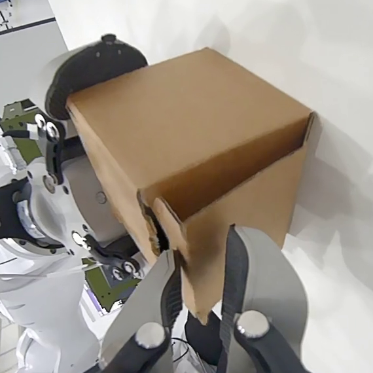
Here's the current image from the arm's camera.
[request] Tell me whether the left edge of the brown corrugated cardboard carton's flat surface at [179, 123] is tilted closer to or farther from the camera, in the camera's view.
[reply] farther
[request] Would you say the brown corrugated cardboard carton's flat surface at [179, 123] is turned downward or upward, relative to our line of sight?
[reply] up
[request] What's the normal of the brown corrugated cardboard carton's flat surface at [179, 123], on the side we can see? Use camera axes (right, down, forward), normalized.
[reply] (-0.09, -0.71, -0.70)
